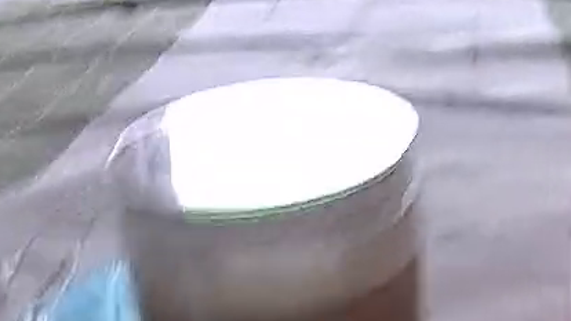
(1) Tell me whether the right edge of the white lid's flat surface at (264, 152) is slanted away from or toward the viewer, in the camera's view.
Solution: Toward the viewer
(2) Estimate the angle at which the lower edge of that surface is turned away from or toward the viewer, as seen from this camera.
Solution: 66° toward the viewer
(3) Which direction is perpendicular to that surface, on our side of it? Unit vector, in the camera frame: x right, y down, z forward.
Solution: (-0.13, -0.90, -0.41)
